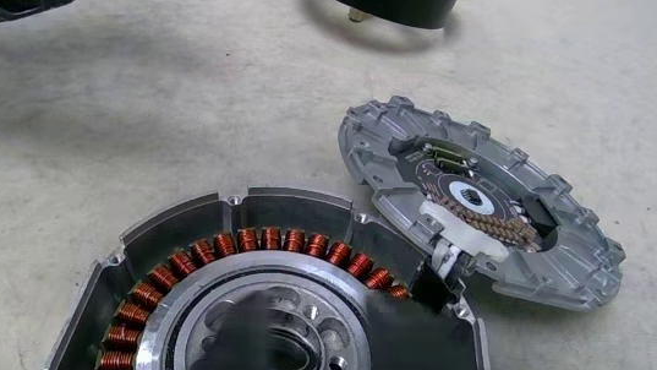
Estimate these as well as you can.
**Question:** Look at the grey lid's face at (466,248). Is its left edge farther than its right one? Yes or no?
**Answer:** No

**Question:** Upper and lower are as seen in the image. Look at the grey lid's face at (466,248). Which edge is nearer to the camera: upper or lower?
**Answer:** Lower

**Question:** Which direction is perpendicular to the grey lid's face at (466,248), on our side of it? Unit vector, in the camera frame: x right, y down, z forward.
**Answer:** x=0.42, y=-0.77, z=-0.48

